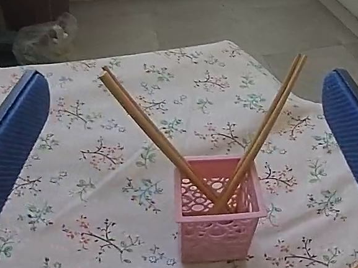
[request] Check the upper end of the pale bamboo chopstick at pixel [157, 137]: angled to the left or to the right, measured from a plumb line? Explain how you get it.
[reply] Ends: upper [100, 69]; lower [216, 200]
Axis, lower to upper (right, down, forward): (-0.53, -0.65, -0.55)
Up: (0.03, -0.68, -0.73)
Result: Left
